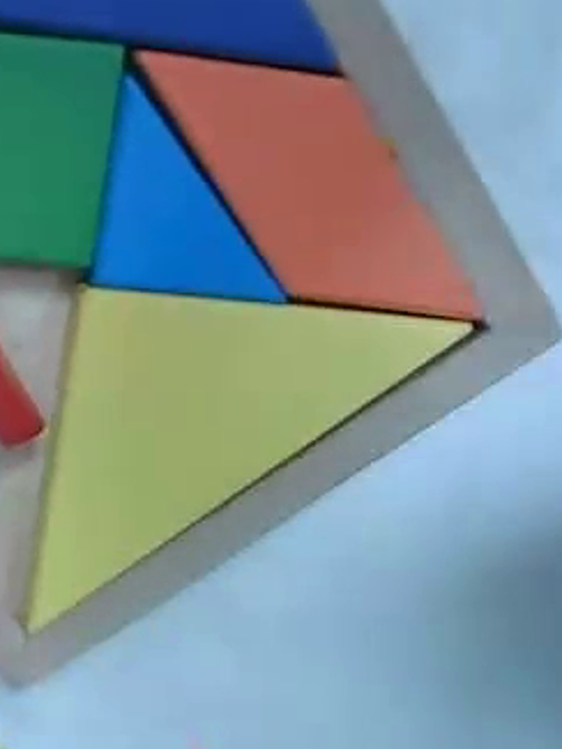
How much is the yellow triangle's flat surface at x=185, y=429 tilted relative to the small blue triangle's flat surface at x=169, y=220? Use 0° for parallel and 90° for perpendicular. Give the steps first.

Normal (right, down, forward): [0.29, 0.29, -0.91]
Other normal: [0.34, 0.33, -0.88]
Result: 4°

